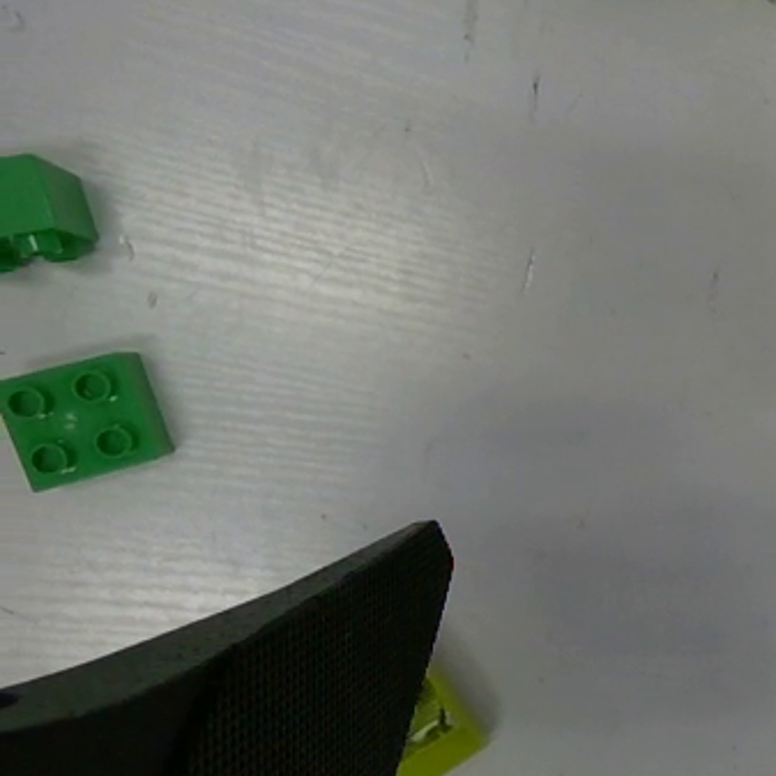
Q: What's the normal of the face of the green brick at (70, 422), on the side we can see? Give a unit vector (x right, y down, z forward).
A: [0.10, 0.00, -1.00]
